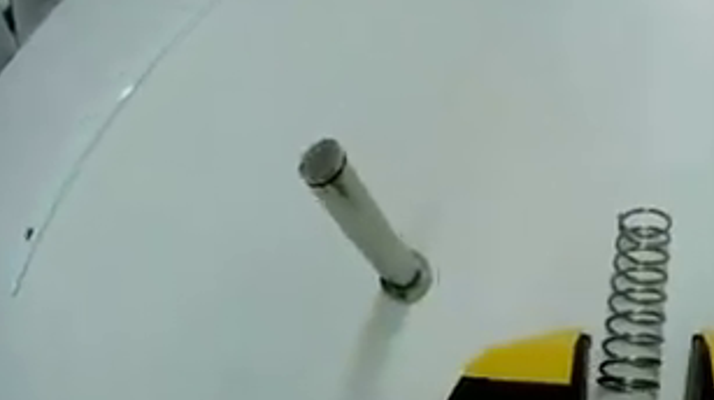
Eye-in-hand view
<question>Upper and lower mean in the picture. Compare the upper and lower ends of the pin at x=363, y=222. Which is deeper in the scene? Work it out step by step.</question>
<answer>Ends: upper x=310, y=145; lower x=422, y=295
Axis, lower to upper (right, down, forward): (-0.40, -0.56, -0.73)
Result: Lower</answer>
